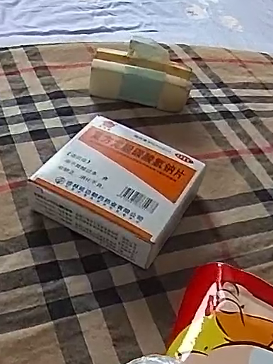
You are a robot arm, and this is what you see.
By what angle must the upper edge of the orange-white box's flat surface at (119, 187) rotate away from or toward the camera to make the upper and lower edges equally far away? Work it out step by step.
Normal (right, down, forward): x=0.17, y=-0.70, z=-0.69
Result: Turn it 44° toward the camera
